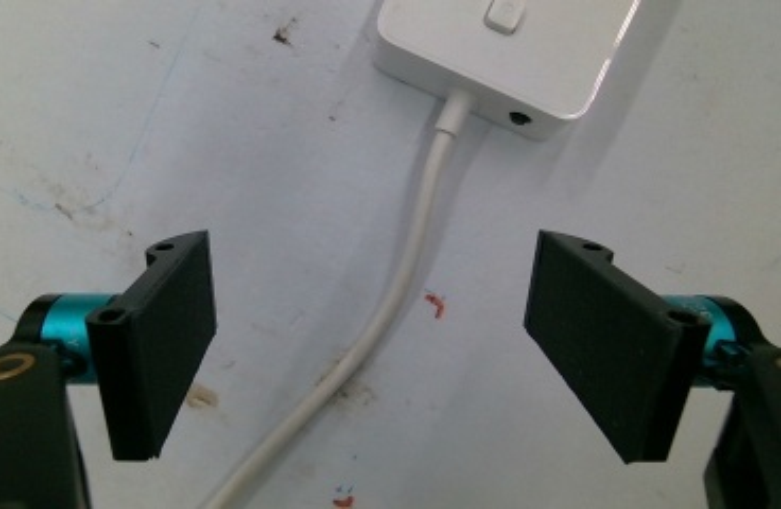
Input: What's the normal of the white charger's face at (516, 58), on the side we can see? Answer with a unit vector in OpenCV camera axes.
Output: [0.07, -0.01, -1.00]
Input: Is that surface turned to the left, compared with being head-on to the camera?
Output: No.
